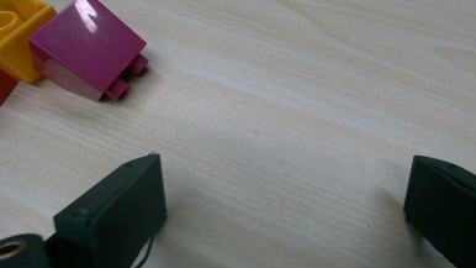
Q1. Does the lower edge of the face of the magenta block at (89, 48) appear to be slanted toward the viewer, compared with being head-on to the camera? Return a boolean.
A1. True

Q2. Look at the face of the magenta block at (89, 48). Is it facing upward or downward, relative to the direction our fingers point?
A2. Upward.

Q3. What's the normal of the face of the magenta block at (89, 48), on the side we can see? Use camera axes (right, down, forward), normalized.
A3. [0.53, -0.12, -0.84]

